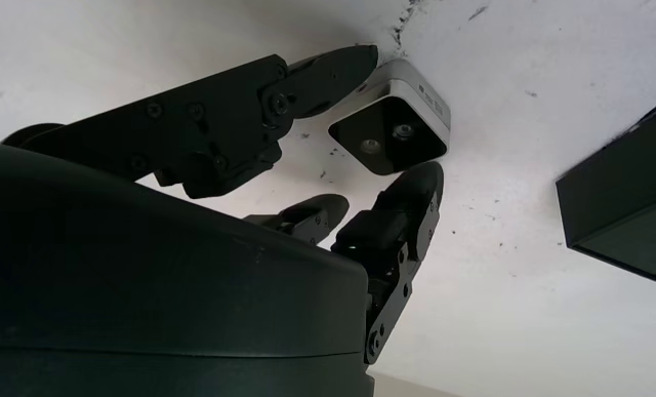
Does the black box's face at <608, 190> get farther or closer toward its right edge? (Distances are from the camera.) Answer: closer
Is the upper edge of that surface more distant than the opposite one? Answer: yes
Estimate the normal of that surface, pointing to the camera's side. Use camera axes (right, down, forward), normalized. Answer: (-0.92, -0.35, -0.19)
